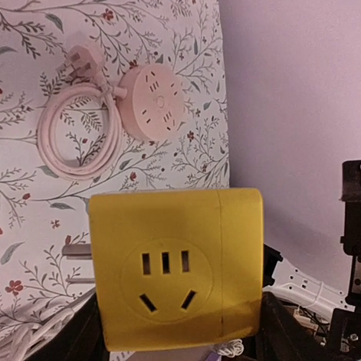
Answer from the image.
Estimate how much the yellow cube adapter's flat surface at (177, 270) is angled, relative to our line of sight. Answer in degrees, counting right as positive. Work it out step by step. Normal (right, down, forward): [0.12, -0.02, -0.99]
Result: 7
